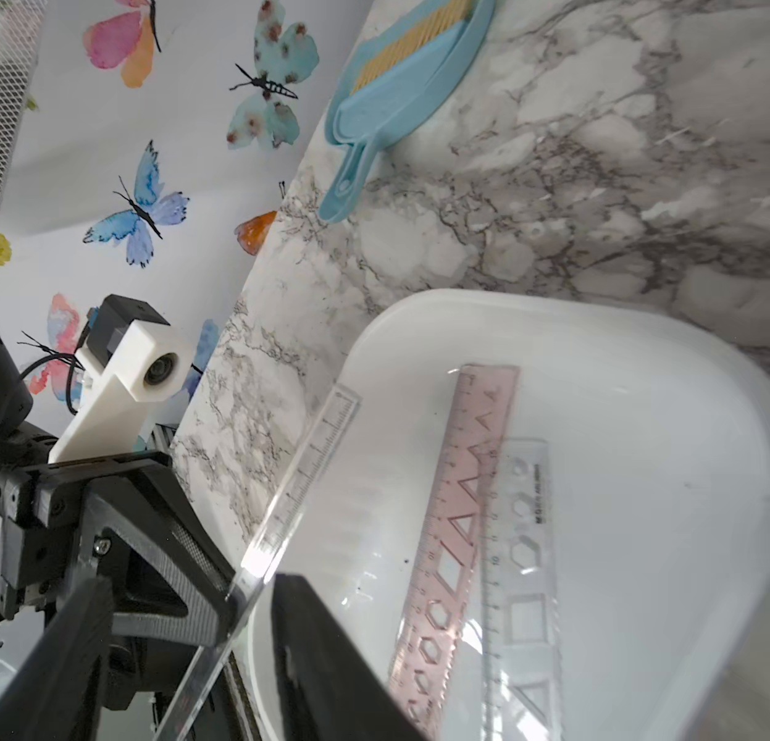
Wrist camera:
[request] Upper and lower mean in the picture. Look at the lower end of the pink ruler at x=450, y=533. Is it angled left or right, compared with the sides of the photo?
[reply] Left
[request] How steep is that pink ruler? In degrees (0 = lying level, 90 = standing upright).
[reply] 1°
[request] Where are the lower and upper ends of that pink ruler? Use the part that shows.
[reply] x=407, y=724 and x=488, y=363
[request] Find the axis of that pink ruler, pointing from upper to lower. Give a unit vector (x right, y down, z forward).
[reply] [-0.22, 0.96, -0.16]
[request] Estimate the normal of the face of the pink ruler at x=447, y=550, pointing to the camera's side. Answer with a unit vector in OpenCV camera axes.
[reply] [-0.62, -0.26, -0.74]
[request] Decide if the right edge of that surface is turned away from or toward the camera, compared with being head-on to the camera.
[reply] Toward
